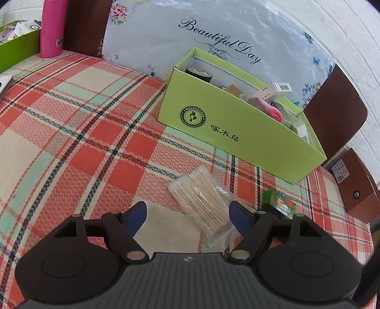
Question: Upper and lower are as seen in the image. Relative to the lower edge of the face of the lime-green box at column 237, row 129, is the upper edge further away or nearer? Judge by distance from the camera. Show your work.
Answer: Normal (right, down, forward): x=-0.20, y=0.70, z=-0.68
Result: nearer

